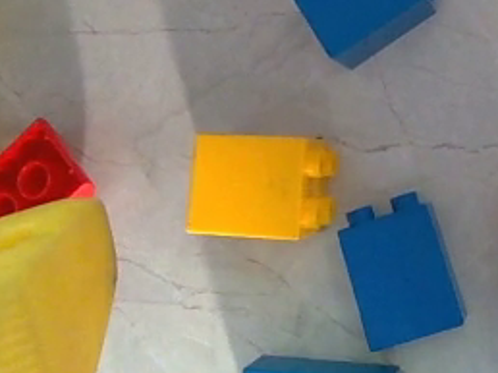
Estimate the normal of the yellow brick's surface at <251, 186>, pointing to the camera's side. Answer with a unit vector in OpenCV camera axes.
[-0.32, 0.00, -0.95]

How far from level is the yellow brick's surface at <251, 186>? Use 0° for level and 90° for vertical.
2°

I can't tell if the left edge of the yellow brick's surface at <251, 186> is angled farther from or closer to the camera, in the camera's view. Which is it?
farther

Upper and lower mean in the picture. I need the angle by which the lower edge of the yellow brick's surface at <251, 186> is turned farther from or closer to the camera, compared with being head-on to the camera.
0°

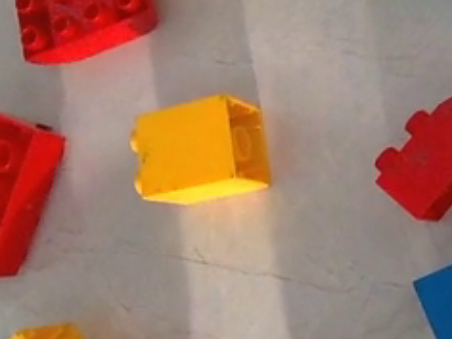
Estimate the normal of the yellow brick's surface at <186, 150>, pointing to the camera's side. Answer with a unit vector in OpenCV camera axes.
[-0.46, -0.12, -0.88]

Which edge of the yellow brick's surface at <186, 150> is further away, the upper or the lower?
upper

